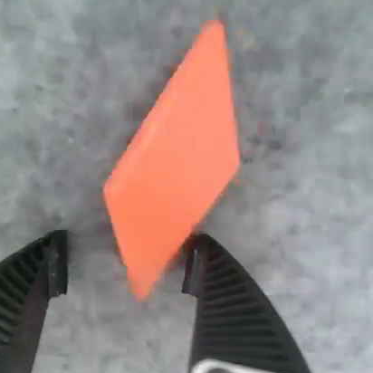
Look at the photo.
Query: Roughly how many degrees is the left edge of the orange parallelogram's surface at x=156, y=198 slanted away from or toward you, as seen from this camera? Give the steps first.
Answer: Normal (right, down, forward): (0.45, 0.37, -0.81)
Result: toward by 25°
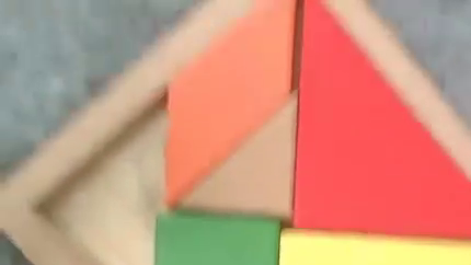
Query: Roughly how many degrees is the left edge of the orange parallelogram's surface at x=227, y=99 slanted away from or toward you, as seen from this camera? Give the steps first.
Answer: Normal (right, down, forward): (-0.15, -0.21, -0.96)
Result: away by 10°
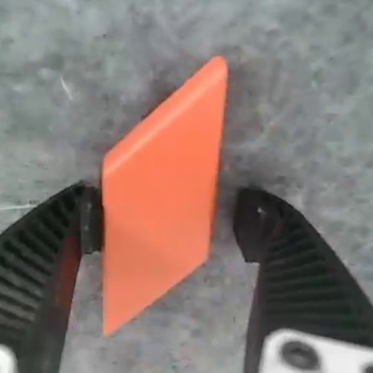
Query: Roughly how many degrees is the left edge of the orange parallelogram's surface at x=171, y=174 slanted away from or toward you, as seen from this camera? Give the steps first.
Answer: Normal (right, down, forward): (0.11, 0.50, -0.86)
Result: toward by 6°
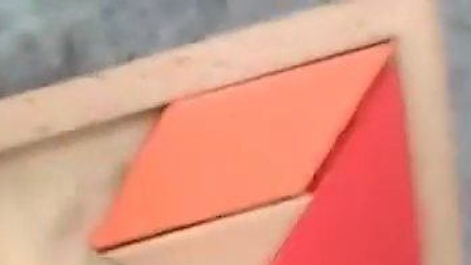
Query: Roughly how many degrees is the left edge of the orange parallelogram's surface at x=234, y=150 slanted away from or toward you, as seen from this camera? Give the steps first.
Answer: Normal (right, down, forward): (0.32, -0.02, -0.95)
Result: toward by 18°
